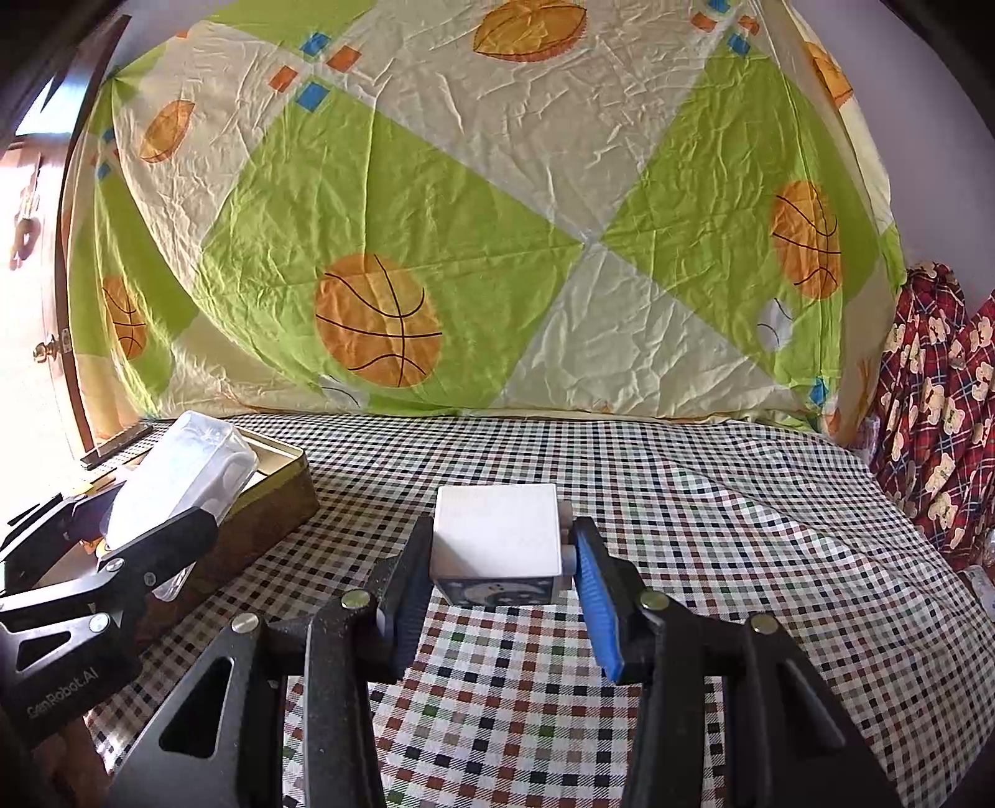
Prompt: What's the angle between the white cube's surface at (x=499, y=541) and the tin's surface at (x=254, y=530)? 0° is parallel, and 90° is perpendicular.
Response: 85 degrees

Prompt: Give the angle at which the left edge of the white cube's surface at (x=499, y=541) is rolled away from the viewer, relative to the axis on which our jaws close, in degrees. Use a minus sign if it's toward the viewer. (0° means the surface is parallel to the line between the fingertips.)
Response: 4

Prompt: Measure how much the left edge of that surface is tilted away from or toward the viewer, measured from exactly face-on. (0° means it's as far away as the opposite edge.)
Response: away by 4 degrees

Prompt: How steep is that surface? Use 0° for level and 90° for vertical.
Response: 26 degrees

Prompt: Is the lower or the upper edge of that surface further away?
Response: upper

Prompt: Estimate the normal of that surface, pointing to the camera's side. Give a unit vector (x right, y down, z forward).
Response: [-0.07, -0.69, -0.72]

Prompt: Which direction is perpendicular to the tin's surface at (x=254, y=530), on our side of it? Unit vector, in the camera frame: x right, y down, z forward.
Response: [0.93, 0.14, -0.35]

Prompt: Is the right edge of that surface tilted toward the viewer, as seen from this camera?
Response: no

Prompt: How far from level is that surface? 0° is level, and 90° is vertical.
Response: 89 degrees

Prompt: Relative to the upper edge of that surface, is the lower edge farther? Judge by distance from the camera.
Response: yes

